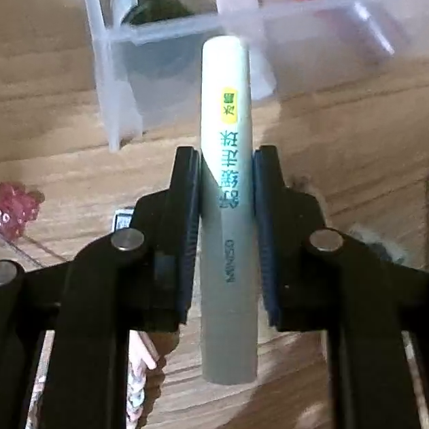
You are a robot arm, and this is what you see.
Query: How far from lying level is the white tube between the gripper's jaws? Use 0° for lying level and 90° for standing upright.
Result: 10°
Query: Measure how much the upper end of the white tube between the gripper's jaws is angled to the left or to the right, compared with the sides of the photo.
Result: left by 1°
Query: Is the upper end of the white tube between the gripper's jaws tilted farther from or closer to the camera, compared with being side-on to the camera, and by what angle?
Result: farther by 15°
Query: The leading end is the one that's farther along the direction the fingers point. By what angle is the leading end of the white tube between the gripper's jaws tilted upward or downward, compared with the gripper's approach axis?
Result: up by 41°
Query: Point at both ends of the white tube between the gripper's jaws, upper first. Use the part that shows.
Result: [225, 36] and [231, 384]
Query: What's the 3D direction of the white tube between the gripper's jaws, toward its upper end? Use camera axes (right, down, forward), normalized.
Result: [0.00, -0.98, 0.21]
